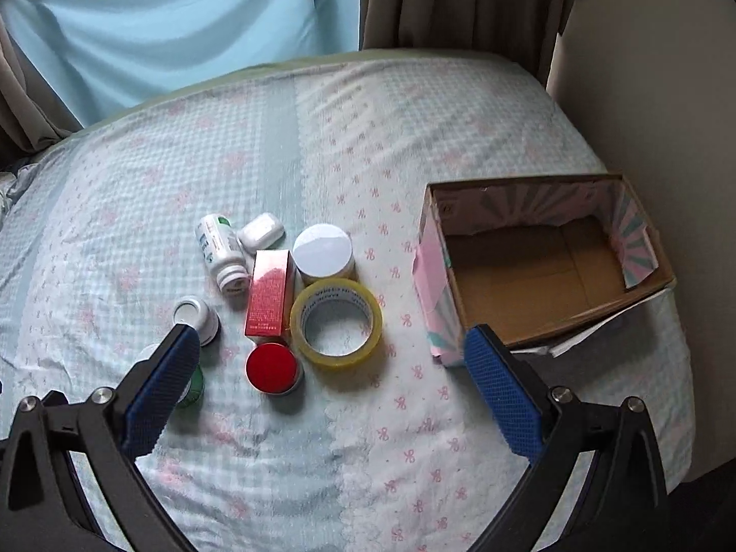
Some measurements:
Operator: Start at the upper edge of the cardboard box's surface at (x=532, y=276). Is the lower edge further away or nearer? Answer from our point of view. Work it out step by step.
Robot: Normal (right, down, forward): x=-0.01, y=-0.37, z=-0.93
Result: Nearer.
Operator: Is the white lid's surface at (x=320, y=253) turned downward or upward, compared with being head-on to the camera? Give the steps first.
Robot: Normal (right, down, forward): x=-0.01, y=-0.38, z=-0.92
Result: Upward.
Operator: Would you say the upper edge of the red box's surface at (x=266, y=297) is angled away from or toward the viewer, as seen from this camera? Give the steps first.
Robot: Normal (right, down, forward): x=-0.02, y=-0.43, z=-0.90
Result: Away from the viewer.
